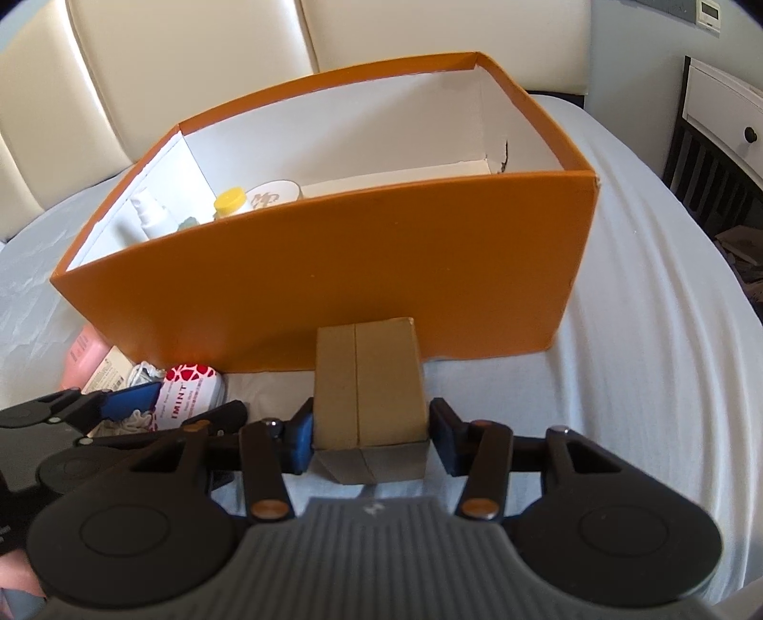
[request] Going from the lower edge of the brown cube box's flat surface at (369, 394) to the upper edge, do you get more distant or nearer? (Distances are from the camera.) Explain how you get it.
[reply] Normal (right, down, forward): (-0.08, -0.64, -0.76)
Result: more distant
